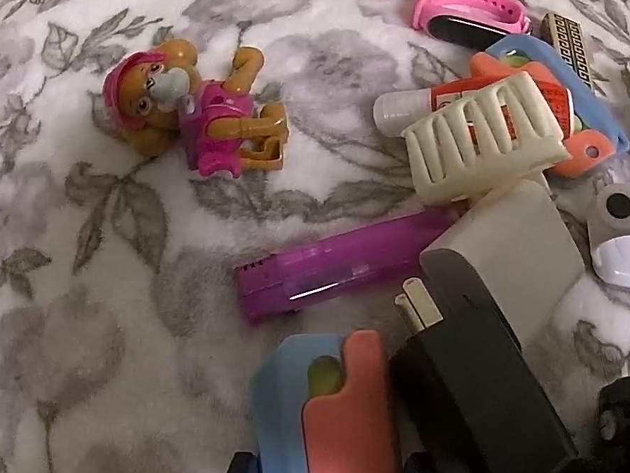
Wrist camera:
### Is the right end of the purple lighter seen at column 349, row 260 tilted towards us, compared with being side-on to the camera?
no

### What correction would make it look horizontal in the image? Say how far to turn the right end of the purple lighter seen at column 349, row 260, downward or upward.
turn it 20 deg down

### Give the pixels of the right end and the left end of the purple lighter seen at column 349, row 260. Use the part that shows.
column 459, row 222 and column 239, row 303

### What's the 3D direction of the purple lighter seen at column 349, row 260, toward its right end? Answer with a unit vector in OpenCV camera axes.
[0.92, -0.34, 0.18]

